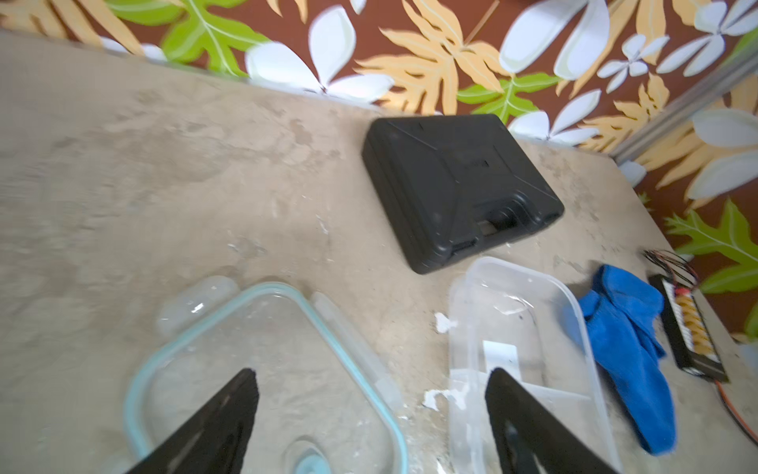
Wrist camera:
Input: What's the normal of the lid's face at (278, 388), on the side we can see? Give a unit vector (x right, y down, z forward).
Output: [0.30, -0.48, -0.83]
